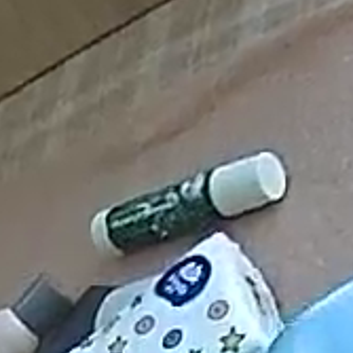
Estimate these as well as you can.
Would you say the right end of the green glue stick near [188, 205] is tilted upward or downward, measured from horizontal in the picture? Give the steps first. Ends: right [285, 171]; left [93, 241]
Result: upward
